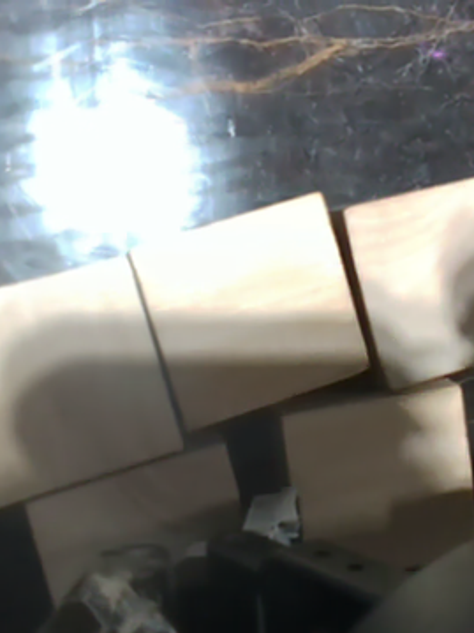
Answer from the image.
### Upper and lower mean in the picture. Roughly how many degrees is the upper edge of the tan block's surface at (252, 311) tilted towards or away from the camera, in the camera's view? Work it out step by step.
Normal (right, down, forward): (0.14, 0.07, -0.99)
Result: Towards the camera by 3°

